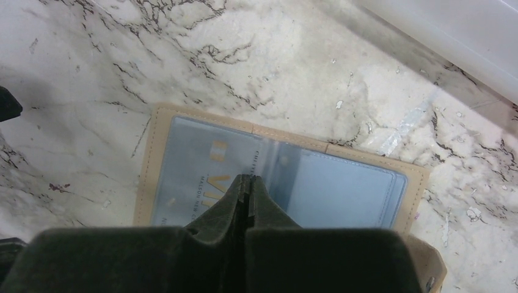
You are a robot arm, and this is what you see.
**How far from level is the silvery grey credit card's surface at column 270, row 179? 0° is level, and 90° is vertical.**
2°

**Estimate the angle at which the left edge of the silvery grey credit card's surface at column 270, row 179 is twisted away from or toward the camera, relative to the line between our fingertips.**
6° away from the camera

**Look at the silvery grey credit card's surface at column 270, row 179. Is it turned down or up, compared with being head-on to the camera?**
down

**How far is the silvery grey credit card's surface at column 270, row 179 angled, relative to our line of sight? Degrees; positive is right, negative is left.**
-4

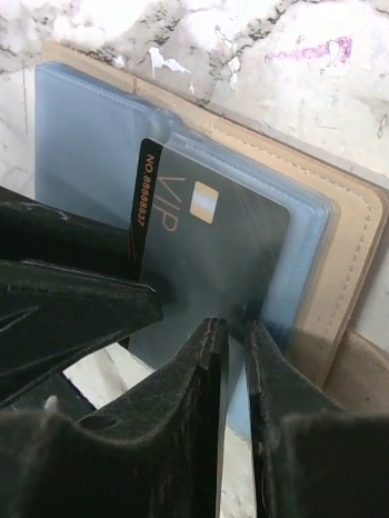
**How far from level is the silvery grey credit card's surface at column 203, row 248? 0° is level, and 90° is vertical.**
6°

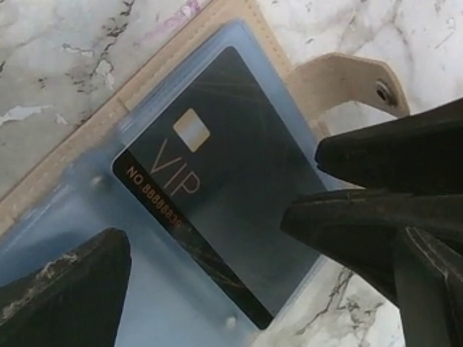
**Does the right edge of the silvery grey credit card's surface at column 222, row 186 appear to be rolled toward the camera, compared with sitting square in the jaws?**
no

